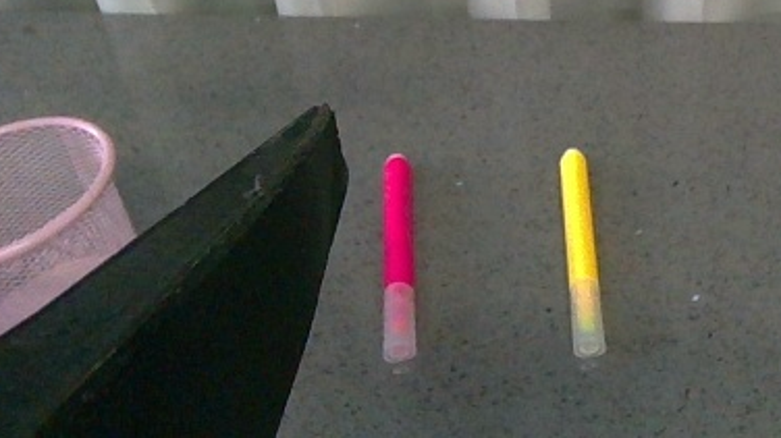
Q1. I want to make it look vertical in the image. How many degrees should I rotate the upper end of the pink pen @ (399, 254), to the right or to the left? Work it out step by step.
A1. Ends: upper (398, 154); lower (400, 362)
Result: 0°

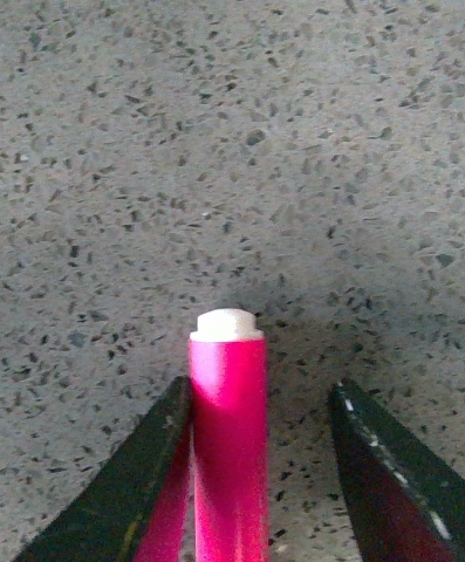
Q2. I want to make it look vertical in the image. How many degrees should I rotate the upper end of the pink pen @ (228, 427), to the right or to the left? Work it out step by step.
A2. Ends: upper (229, 309); lower (227, 561)
Result: 0°

